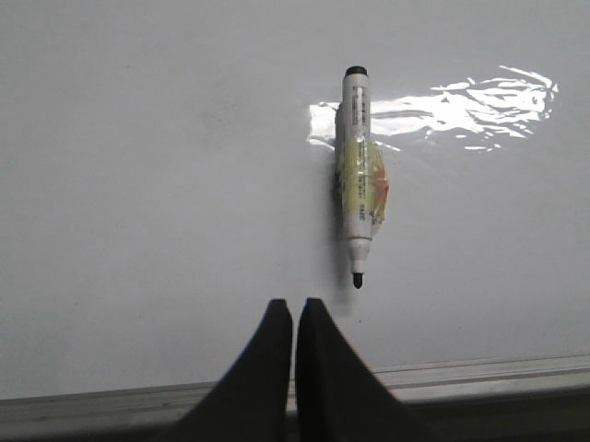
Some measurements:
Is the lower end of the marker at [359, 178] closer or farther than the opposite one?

closer

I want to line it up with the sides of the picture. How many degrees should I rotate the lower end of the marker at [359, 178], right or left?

turn it 3° left

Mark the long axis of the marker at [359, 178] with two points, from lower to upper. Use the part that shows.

[364, 287] and [353, 66]

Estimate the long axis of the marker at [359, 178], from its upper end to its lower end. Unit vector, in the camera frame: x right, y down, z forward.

x=0.00, y=0.96, z=-0.28

